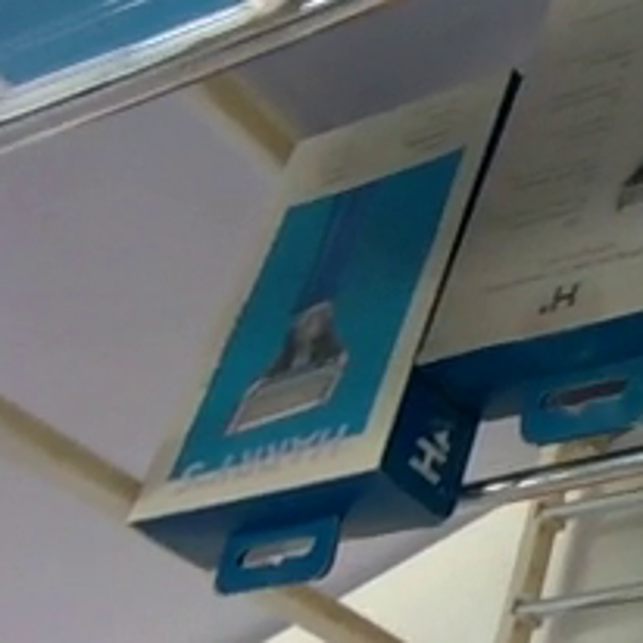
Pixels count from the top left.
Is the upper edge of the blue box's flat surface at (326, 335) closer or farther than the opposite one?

farther

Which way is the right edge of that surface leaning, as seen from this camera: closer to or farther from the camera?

closer to the camera

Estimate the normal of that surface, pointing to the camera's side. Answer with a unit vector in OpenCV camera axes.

x=-0.66, y=-0.60, z=-0.45

